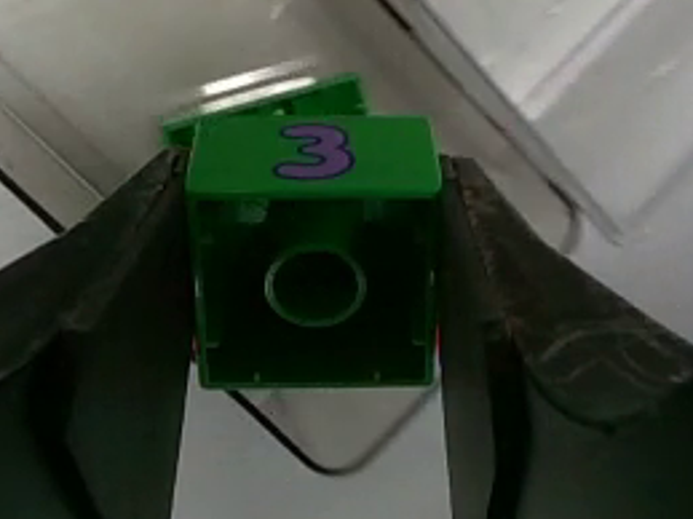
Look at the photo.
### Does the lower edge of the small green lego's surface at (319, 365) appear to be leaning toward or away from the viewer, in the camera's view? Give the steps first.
Normal (right, down, forward): x=0.07, y=0.51, z=-0.86
Result: Away

